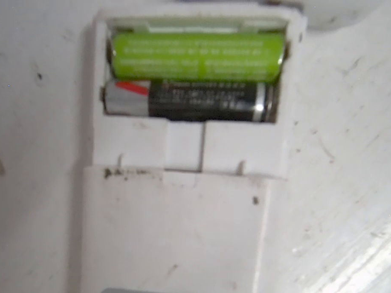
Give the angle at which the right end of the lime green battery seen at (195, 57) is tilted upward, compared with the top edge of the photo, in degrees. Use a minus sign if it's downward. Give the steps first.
Ends: right (283, 59); left (111, 55)
Result: -1
